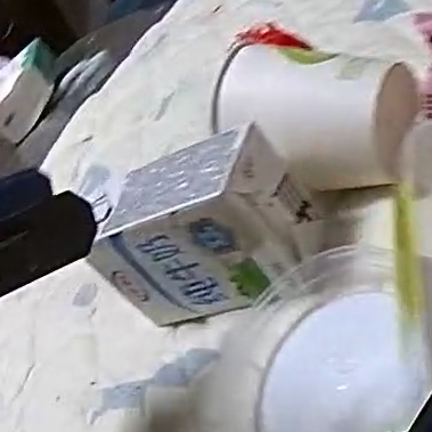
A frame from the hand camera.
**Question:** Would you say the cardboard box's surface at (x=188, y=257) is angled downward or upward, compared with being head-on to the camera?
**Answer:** Down.

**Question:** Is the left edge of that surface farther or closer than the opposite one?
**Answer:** Farther.

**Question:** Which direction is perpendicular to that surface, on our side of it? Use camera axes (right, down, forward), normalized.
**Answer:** x=-0.33, y=0.73, z=-0.59

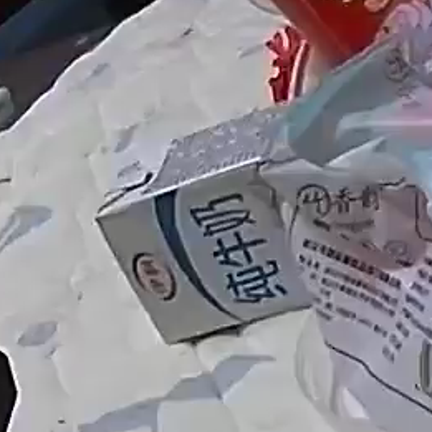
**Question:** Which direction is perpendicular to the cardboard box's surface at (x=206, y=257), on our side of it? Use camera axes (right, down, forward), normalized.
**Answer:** x=-0.29, y=0.55, z=-0.78

